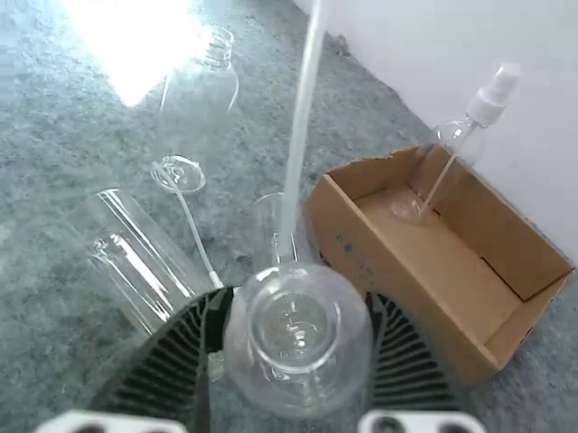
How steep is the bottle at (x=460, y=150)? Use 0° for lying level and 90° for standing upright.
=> 75°
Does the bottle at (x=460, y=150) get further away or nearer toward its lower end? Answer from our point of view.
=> further away
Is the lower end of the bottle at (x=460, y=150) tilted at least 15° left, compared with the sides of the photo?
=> yes
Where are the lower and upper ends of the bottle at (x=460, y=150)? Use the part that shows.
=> (x=415, y=227) and (x=512, y=61)
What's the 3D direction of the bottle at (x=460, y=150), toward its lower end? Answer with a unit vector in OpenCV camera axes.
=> x=-0.11, y=0.62, z=0.78
